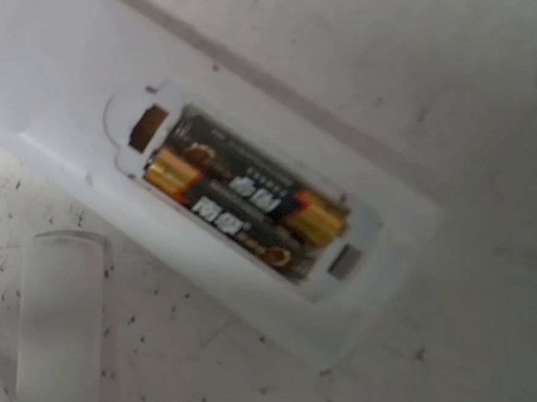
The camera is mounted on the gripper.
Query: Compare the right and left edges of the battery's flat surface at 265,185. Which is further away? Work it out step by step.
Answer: Normal (right, down, forward): (0.33, 0.02, -0.94)
Result: right
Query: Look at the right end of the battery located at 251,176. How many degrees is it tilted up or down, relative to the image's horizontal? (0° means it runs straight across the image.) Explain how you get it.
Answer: Ends: right 338,237; left 176,123
Result: 35° down
